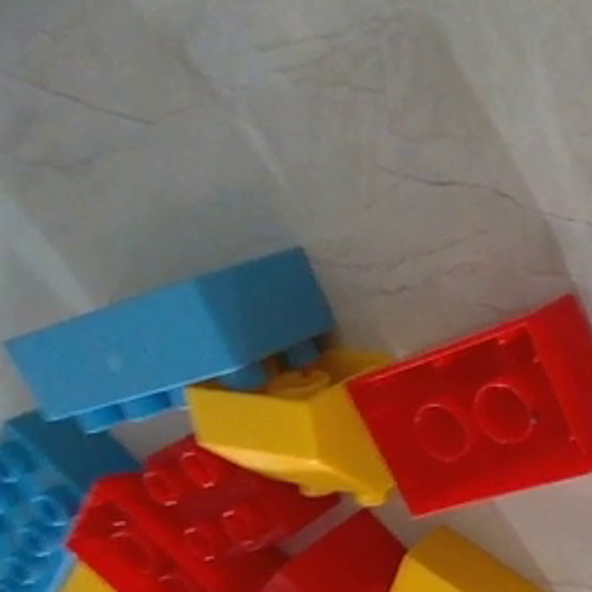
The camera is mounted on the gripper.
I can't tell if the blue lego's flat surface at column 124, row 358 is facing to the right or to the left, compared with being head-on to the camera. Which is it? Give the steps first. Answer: Normal (right, down, forward): [-0.65, 0.25, -0.72]
Result: to the left
